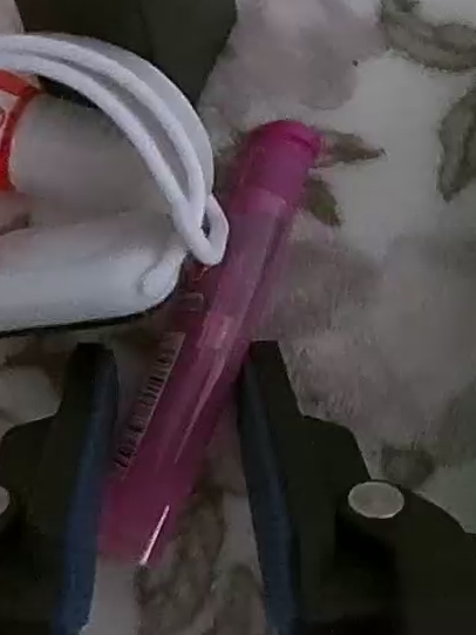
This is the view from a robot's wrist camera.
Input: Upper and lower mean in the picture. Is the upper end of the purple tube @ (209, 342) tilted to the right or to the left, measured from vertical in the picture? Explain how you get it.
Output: Ends: upper (298, 122); lower (114, 559)
Result: right
